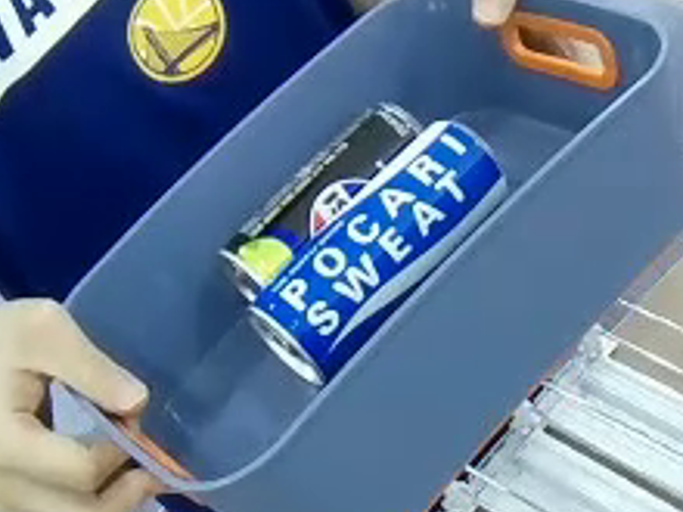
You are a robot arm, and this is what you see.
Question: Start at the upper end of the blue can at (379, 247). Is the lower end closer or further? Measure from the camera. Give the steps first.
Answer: Ends: lower (279, 356); upper (484, 142)
Axis, upper to lower (right, down, forward): (-0.67, 0.70, -0.24)
Result: closer

